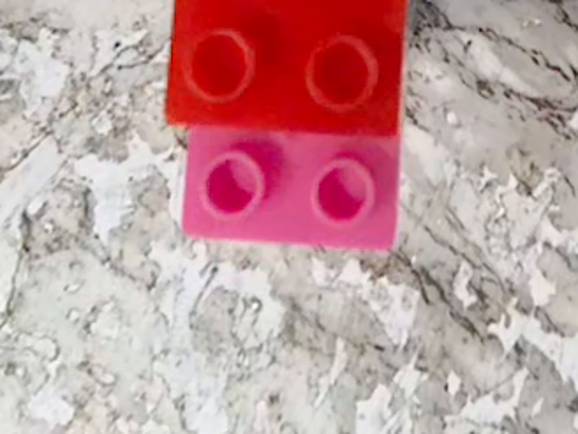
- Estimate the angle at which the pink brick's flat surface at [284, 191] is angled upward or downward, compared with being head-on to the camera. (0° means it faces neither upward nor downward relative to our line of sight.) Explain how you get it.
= Normal (right, down, forward): x=-0.10, y=0.16, z=-0.98
Result: down by 8°
